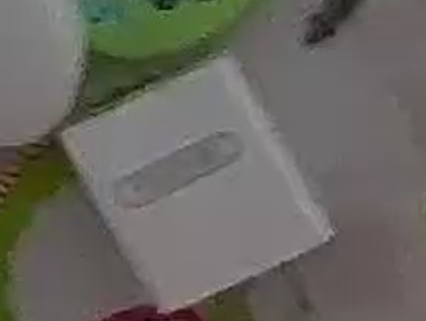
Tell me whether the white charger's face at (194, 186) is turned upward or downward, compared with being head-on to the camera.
down
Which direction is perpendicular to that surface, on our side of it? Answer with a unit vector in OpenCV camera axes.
(-0.09, 0.18, -0.98)
